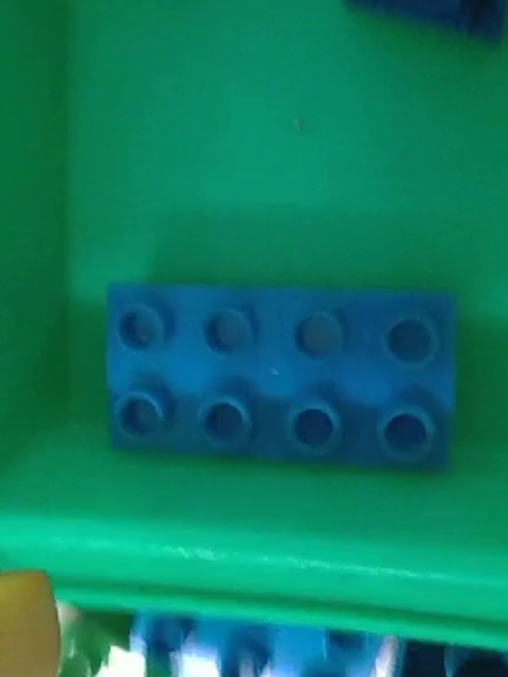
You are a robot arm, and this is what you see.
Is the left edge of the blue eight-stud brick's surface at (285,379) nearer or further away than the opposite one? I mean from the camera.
further away

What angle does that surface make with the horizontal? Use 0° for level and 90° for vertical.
2 degrees

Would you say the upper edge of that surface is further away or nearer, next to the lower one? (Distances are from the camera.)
nearer

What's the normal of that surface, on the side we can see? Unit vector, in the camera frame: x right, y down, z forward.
(-0.23, 0.10, -0.97)

